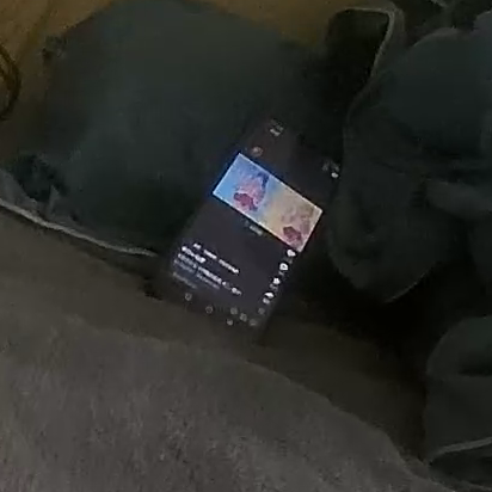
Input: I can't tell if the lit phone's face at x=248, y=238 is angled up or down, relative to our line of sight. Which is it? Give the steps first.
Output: Normal (right, down, forward): x=0.46, y=-0.46, z=-0.76
Result: up
